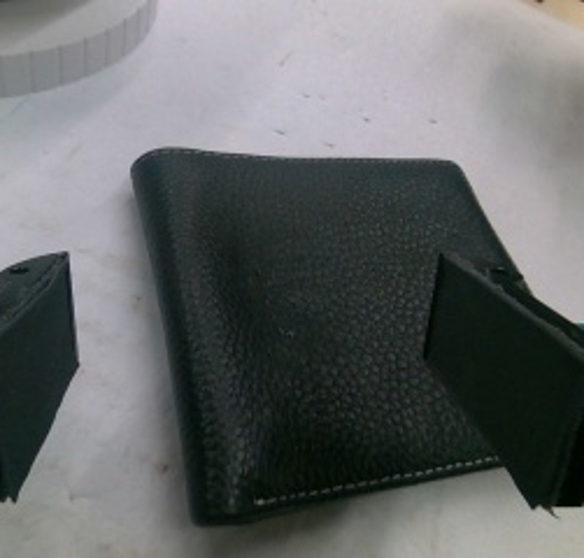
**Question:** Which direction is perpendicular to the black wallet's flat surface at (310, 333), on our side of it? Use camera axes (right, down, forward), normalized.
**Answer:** (0.38, -0.52, -0.77)

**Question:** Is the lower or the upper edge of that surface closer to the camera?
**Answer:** Lower

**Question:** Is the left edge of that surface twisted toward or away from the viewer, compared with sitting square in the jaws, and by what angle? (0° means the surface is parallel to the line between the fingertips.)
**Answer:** Toward by 15°

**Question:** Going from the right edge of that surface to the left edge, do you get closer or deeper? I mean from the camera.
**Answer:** Closer

